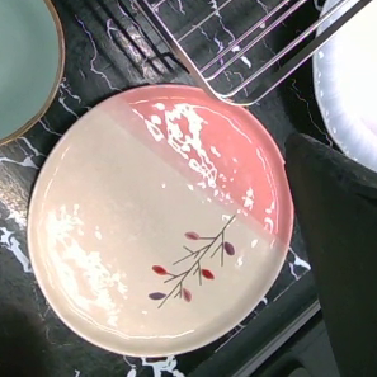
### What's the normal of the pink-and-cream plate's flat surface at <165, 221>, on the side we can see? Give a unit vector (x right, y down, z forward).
[0.31, 0.24, -0.92]

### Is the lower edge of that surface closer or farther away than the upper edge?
Farther away.

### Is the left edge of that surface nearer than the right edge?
Yes.

